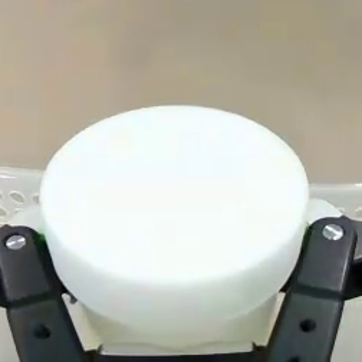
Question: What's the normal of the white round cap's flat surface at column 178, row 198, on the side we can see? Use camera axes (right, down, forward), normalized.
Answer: (-0.04, -0.70, -0.71)

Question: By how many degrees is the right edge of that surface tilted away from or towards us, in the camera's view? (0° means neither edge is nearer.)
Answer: towards us by 4°

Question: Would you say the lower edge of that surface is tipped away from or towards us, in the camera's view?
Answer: towards us

